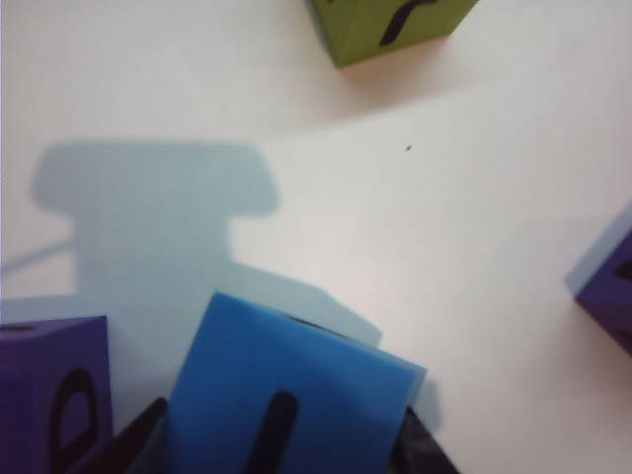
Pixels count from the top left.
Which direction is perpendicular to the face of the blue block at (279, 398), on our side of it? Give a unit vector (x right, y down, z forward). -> (-0.21, -0.23, -0.95)
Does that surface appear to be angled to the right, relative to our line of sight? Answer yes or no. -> no
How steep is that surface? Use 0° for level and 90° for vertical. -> 20°
